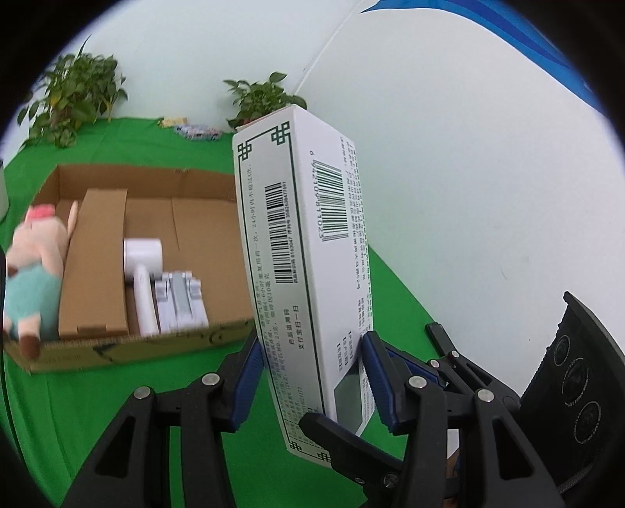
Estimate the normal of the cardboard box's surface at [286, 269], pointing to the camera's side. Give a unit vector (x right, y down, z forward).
x=-0.50, y=0.13, z=-0.86
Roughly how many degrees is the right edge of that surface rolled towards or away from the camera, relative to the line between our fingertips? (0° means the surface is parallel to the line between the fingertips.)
Towards the camera by 30 deg.
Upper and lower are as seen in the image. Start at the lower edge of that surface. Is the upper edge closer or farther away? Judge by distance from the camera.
Closer.
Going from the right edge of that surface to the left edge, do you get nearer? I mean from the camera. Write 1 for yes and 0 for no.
0
